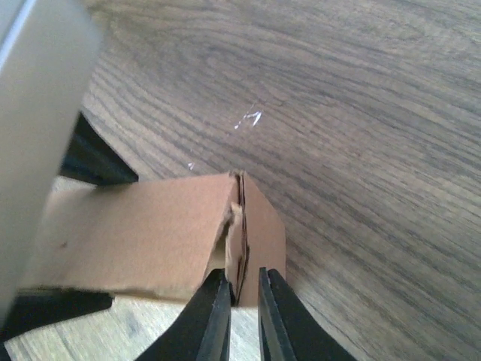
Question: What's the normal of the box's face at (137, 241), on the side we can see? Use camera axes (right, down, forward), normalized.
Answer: [-0.27, -0.74, -0.62]

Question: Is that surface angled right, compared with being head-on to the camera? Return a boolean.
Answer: False

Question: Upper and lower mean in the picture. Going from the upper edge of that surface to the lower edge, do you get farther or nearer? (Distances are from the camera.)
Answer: Nearer

